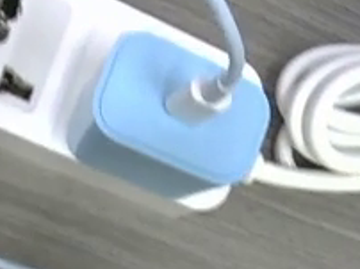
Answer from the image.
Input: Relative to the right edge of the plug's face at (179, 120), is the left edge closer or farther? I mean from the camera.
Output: closer
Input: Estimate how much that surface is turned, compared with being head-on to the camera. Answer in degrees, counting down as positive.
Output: -6
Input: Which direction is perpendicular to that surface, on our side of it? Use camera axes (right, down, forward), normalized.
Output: x=0.34, y=-0.07, z=-0.94
